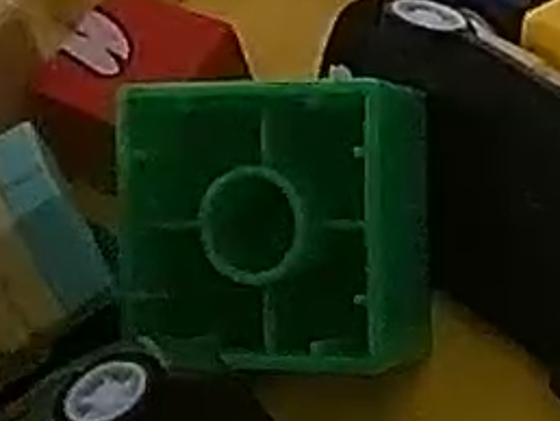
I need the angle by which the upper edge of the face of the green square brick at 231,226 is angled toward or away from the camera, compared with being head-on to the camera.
2 degrees toward the camera

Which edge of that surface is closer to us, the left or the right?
the right edge

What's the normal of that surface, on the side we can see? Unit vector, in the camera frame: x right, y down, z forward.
x=-0.30, y=0.02, z=-0.95

